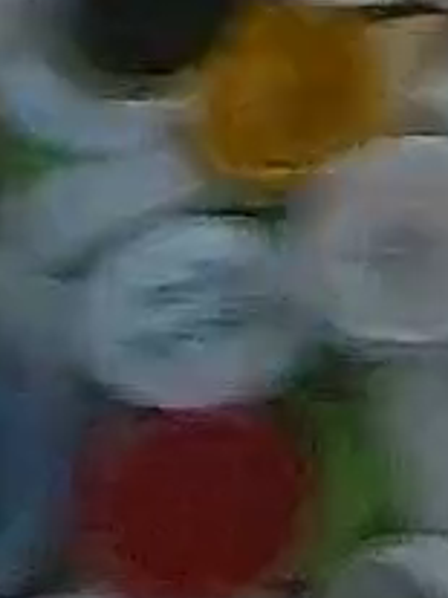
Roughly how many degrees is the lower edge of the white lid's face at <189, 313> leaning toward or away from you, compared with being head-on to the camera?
7° toward

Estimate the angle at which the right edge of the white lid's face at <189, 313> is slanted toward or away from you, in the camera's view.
4° toward

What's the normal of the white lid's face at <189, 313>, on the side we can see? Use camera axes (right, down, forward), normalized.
[-0.05, -0.14, -0.99]

